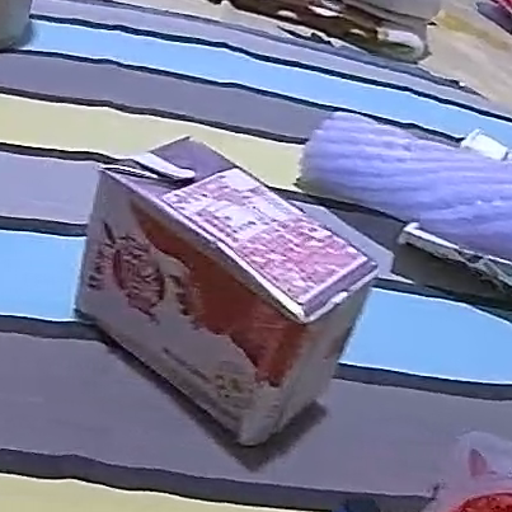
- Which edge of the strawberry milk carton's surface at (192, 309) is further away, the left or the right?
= Left
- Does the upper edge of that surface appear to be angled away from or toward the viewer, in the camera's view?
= Toward
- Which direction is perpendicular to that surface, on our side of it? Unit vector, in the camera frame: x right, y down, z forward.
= [-0.58, 0.31, -0.76]
